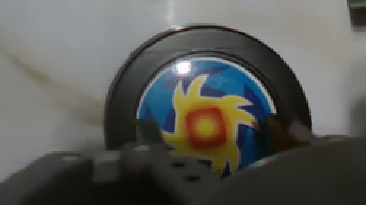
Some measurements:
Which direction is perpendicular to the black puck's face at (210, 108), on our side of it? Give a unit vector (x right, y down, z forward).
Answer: [0.11, 0.07, -0.99]
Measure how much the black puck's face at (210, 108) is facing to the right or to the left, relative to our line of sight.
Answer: right by 8 degrees
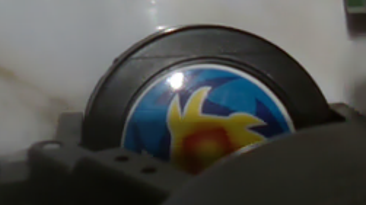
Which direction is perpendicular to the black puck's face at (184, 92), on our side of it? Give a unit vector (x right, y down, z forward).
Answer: [0.05, -0.06, -1.00]
